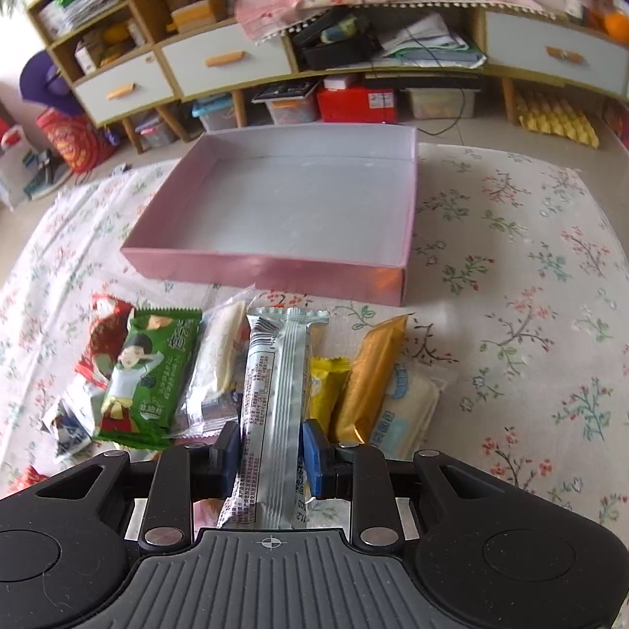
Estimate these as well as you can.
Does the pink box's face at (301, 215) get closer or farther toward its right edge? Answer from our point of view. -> closer
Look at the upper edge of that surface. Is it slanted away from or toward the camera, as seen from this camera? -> away
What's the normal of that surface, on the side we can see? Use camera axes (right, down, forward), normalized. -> (-0.16, -0.52, -0.84)
